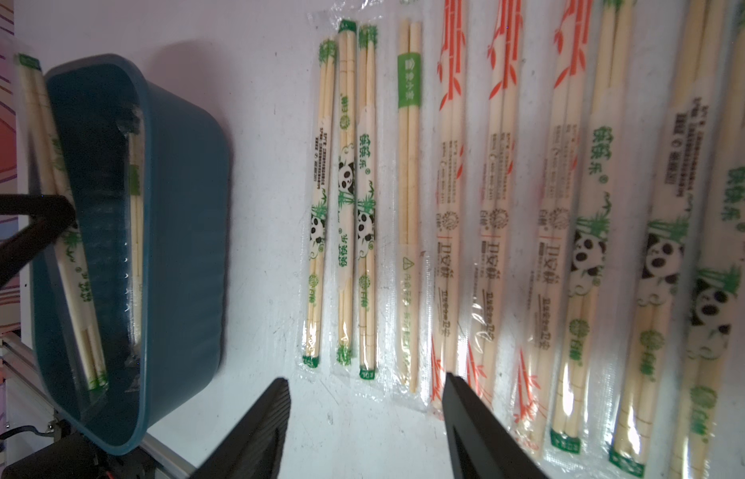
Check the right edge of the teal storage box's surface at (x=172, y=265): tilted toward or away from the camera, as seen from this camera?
Away
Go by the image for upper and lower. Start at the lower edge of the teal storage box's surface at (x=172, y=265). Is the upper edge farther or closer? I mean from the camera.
Closer
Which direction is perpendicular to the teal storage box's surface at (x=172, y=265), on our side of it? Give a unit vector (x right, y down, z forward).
[0.97, 0.11, -0.23]
